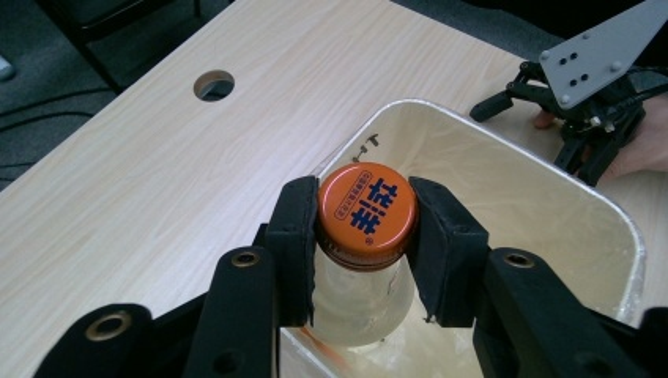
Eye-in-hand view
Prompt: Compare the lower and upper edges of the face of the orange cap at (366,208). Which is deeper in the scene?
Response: the upper edge

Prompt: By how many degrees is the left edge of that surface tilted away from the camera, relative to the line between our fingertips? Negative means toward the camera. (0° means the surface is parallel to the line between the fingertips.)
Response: 1

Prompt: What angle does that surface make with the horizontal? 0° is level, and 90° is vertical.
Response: 5 degrees

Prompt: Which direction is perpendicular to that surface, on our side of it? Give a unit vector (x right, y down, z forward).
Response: [-0.01, -0.50, -0.87]

